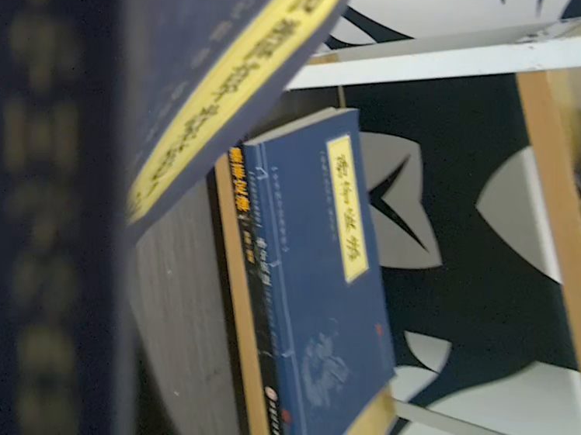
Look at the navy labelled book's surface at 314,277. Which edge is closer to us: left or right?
left
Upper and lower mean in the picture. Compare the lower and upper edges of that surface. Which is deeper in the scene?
lower
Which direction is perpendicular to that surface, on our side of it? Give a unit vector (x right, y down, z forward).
[0.84, 0.11, -0.53]
